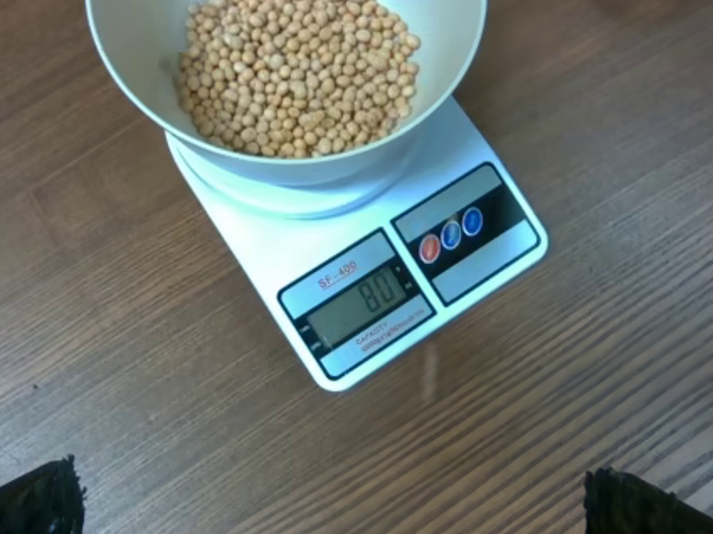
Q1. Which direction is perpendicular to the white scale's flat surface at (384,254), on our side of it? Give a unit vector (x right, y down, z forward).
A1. x=0.12, y=-0.15, z=-0.98

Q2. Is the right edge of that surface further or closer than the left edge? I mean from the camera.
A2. Further.

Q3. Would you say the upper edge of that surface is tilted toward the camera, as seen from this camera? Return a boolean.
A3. False

